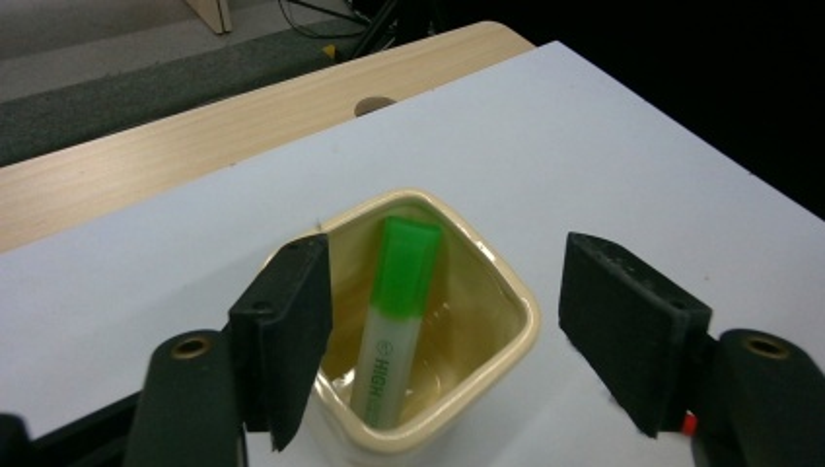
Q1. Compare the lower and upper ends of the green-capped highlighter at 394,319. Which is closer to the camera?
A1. The upper end.

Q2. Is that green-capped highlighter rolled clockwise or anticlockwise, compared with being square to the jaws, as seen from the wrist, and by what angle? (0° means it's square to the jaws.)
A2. Clockwise by 11°.

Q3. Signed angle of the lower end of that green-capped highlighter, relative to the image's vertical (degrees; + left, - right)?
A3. 12

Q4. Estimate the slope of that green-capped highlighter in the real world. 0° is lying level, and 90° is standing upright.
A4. 52°.

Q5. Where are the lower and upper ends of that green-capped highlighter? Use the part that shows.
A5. 371,426 and 414,220

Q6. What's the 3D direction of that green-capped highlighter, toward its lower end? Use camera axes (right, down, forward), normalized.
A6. x=-0.20, y=0.94, z=0.28

